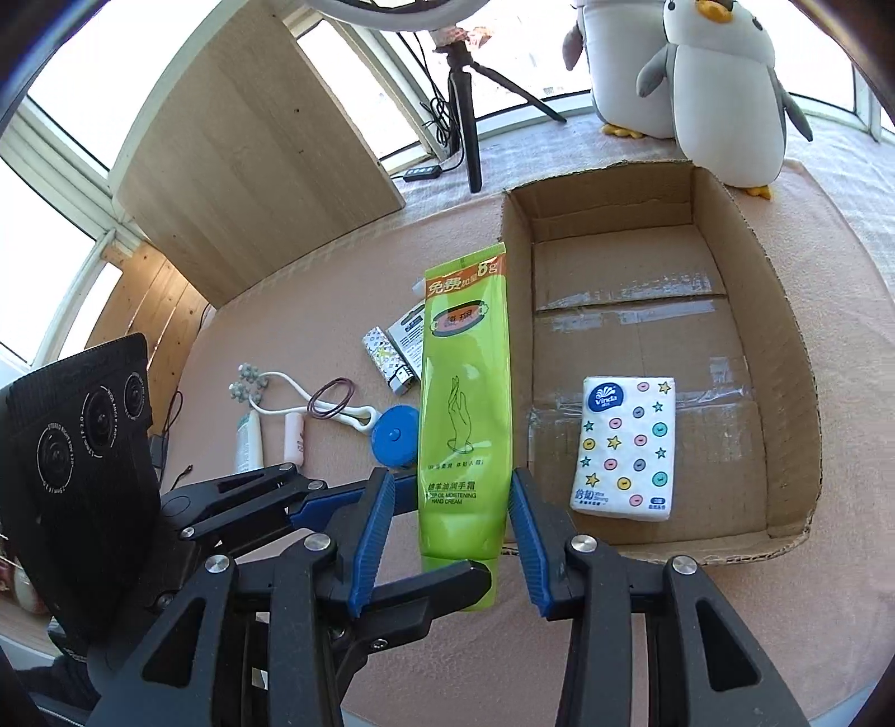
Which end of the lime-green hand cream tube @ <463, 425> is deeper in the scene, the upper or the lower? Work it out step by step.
Ends: lower <457, 608>; upper <467, 242>
Axis, upper to lower (right, down, forward): [-0.04, 0.92, -0.40]
Result: upper
